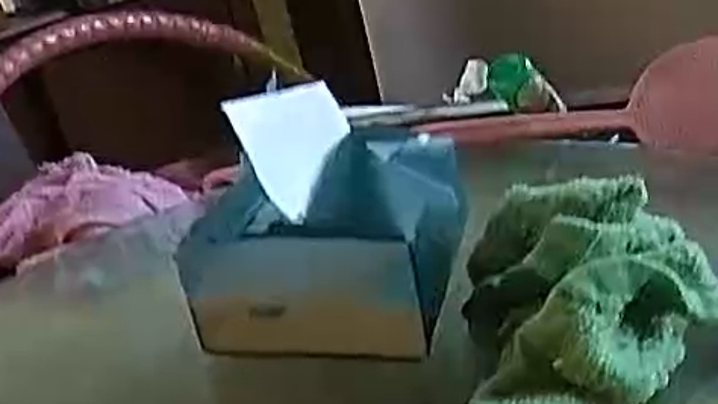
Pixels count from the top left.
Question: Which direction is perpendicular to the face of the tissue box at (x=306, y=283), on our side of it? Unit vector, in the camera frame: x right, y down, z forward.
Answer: x=-0.16, y=0.23, z=-0.96

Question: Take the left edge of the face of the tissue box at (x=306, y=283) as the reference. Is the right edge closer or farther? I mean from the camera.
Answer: Closer.

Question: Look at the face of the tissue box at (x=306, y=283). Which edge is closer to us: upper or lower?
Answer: The upper edge.

